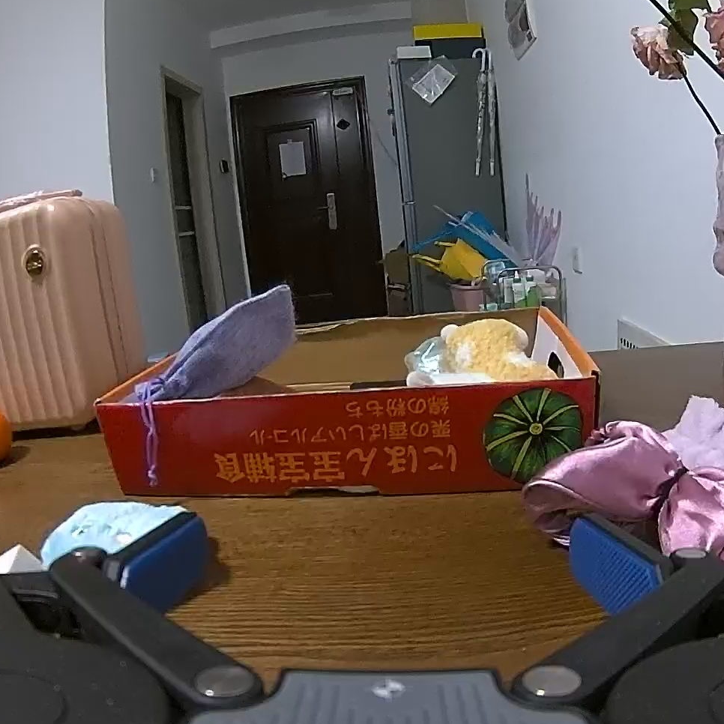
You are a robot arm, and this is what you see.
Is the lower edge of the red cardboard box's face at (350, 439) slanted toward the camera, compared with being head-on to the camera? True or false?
false
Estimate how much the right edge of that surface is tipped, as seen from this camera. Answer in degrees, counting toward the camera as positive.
11
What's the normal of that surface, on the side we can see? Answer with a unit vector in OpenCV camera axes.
x=-0.15, y=0.31, z=-0.94
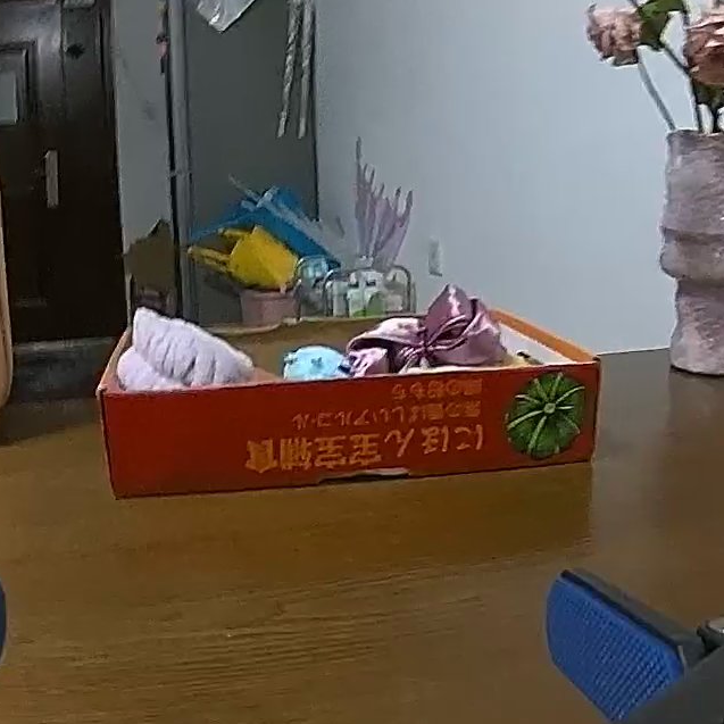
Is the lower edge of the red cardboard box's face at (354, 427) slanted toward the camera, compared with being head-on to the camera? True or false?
false
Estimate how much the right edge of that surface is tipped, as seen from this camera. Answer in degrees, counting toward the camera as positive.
-11
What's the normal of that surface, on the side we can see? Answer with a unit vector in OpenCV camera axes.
x=0.19, y=0.26, z=-0.95
